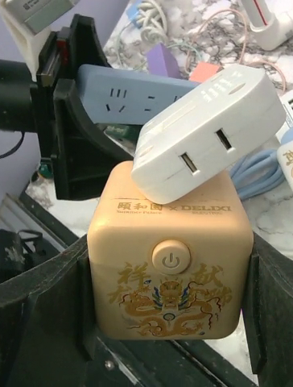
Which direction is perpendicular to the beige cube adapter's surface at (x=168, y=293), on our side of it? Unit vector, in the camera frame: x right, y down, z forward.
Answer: (-0.06, 0.43, -0.90)
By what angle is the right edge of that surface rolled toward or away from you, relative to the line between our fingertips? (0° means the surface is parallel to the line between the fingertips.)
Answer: 3° away
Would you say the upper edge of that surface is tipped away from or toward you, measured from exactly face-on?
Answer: toward
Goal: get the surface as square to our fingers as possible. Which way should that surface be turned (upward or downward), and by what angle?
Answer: turn it 24° down
